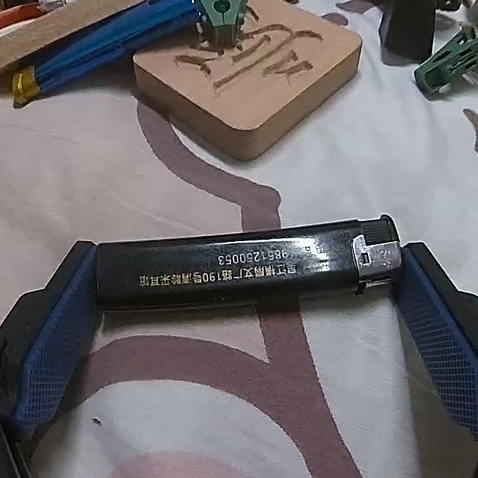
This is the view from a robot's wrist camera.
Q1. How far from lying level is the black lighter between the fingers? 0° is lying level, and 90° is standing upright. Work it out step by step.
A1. Ends: right (402, 245); left (92, 282)
Axis, left to right (right, down, forward): x=0.99, y=-0.11, z=0.04
Up: x=0.02, y=-0.53, z=-0.85
Result: 3 degrees

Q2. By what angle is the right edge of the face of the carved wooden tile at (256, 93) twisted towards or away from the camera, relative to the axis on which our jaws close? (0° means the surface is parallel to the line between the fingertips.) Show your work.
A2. Normal (right, down, forward): x=-0.01, y=-0.51, z=-0.86
Line between the fingertips: x=1.00, y=0.01, z=-0.03
Result: Away by 1 degree

